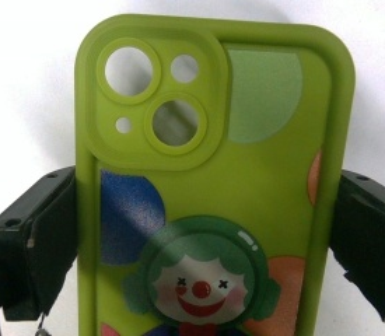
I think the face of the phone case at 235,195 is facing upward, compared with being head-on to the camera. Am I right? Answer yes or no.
No

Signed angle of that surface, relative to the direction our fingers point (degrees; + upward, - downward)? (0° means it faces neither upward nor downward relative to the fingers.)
7

